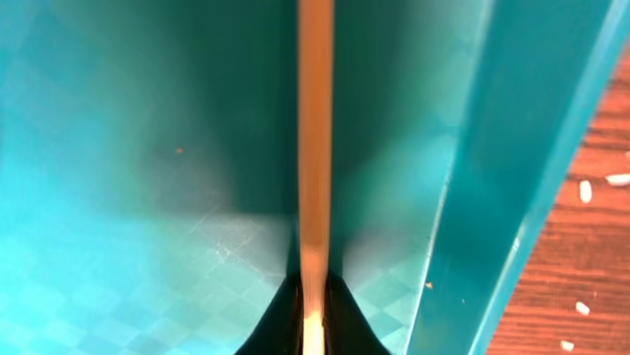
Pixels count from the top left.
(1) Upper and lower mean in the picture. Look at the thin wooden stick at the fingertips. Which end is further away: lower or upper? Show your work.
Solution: Ends: upper [317, 0]; lower [313, 354]
Axis, lower to upper (right, down, forward): (0.01, -0.90, -0.43)
Result: lower
